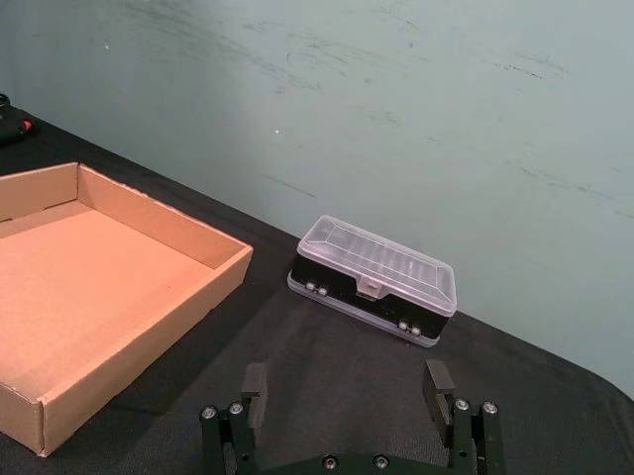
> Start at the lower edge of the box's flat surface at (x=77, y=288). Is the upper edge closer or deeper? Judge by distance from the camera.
deeper
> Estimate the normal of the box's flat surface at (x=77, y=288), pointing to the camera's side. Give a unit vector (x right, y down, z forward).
[0.32, -0.84, -0.43]
